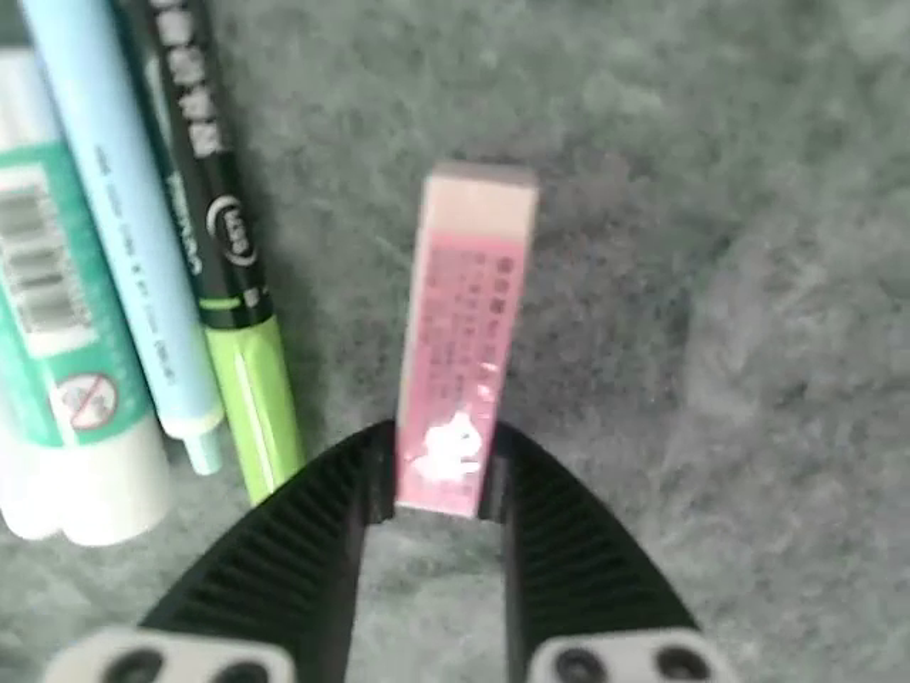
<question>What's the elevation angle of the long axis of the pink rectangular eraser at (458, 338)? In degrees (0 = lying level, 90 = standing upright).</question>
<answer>2 degrees</answer>
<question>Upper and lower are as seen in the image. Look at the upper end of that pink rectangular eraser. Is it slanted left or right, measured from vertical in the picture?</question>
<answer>Right</answer>
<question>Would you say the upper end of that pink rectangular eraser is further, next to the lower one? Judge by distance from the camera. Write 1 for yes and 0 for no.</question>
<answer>0</answer>
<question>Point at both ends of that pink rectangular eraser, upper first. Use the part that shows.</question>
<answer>(485, 163) and (432, 512)</answer>
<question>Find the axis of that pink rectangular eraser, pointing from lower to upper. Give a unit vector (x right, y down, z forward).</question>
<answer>[0.14, -0.91, -0.38]</answer>
